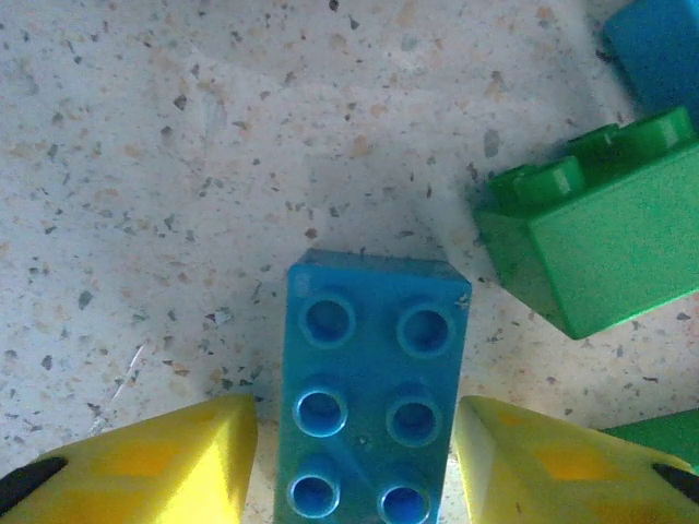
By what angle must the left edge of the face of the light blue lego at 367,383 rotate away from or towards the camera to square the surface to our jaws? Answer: turn it 2° towards the camera
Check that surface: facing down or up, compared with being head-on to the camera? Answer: down
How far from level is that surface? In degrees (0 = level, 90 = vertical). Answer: 1°
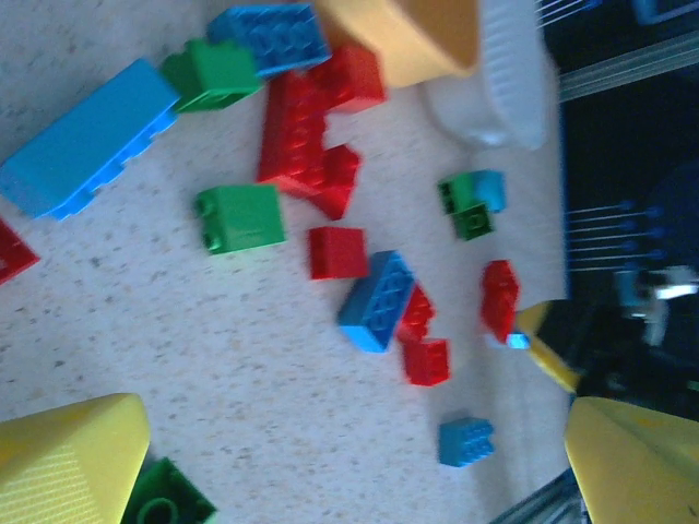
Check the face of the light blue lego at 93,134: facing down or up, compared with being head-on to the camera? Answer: up
